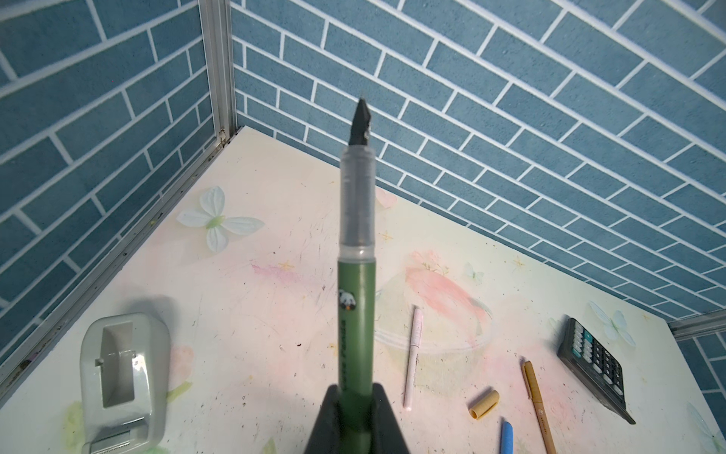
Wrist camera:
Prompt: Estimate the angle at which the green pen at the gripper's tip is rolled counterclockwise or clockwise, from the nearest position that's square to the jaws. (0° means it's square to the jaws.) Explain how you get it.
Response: Ends: upper 359,98; lower 354,453
Axis, lower to upper (right, down, forward): (0.01, -1.00, 0.01)
Fingers: (-0.05, -0.38, 0.92)
Result: clockwise by 1°

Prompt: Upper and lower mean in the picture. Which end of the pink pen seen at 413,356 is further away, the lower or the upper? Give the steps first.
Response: Ends: upper 420,307; lower 406,409
Axis, lower to upper (right, down, forward): (0.26, -0.71, 0.65)
Result: the upper end

